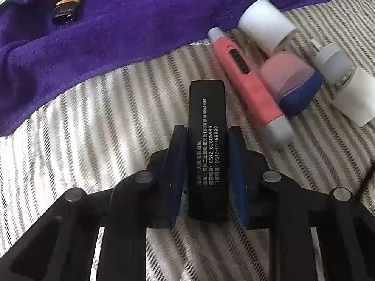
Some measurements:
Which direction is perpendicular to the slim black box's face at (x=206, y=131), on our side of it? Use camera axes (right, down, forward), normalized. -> [-0.06, -0.27, -0.96]
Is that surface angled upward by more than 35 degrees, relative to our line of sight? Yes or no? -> no
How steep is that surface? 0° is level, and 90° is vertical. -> 2 degrees
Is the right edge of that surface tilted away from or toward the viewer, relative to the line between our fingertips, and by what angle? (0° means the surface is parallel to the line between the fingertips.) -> 0 degrees
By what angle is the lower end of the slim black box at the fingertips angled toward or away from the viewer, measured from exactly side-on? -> toward the viewer by 13 degrees
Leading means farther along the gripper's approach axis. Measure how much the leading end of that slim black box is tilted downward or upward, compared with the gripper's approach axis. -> upward by 44 degrees
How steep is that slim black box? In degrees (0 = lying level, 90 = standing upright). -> 2 degrees
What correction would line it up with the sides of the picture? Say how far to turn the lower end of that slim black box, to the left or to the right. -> turn it to the left by 1 degree
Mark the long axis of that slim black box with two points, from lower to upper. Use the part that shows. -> (x=209, y=222) and (x=207, y=79)
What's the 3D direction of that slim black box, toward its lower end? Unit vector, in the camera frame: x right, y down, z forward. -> [-0.02, 0.97, -0.24]
